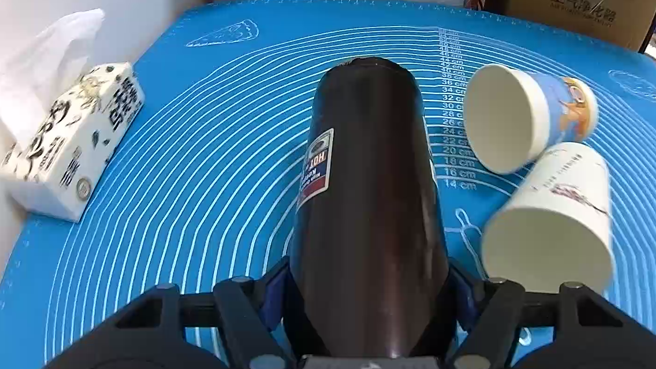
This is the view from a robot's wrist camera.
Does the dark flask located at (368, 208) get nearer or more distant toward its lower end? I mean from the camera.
Nearer
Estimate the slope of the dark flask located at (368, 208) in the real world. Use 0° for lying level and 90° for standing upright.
2°
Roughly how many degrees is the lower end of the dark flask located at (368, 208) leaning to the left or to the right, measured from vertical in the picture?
0°
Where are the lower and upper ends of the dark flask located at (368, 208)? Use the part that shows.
(369, 358) and (367, 57)
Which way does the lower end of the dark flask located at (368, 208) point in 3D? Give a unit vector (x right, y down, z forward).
x=-0.07, y=0.78, z=-0.62
